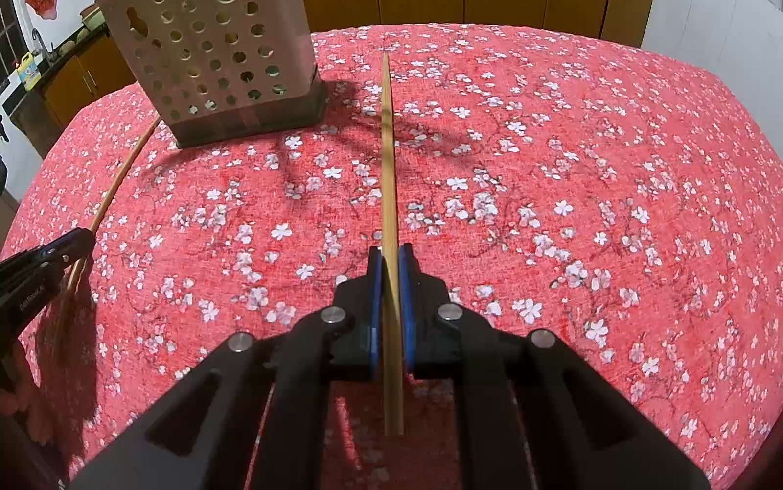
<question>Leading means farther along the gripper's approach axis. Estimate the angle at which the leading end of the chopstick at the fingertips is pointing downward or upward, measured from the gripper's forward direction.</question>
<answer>up by 34 degrees</answer>
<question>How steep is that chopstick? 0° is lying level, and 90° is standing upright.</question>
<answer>1 degree</answer>
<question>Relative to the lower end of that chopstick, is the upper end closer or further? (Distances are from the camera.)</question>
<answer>further</answer>
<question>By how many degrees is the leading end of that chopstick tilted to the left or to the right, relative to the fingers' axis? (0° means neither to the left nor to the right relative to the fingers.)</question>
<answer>left by 1 degree</answer>
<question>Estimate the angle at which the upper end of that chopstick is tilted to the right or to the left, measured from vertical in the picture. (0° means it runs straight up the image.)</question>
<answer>left by 1 degree</answer>
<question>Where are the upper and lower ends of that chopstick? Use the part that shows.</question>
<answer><386, 52> and <394, 435></answer>
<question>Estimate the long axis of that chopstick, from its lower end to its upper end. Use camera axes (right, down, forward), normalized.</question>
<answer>[-0.02, -0.88, 0.48]</answer>
